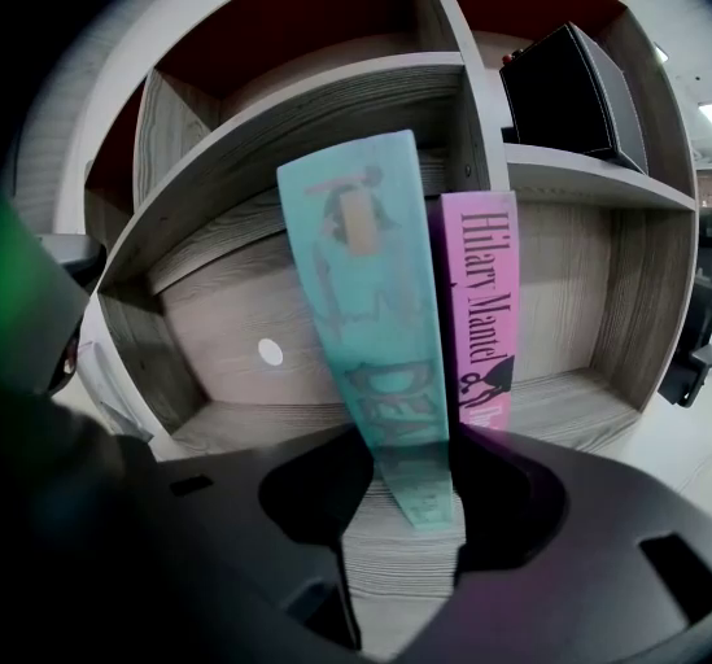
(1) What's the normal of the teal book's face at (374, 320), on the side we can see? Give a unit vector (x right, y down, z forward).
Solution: [-0.29, 0.37, -0.88]
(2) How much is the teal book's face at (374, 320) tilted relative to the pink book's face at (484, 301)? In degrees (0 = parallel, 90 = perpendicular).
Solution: 5 degrees
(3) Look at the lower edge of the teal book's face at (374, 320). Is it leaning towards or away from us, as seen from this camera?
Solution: Away
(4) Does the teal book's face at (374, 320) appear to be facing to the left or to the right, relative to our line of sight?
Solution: Left
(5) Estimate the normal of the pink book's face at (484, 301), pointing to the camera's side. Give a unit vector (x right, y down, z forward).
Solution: [-0.22, 0.41, -0.88]
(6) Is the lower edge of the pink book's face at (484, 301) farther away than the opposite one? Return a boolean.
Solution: True
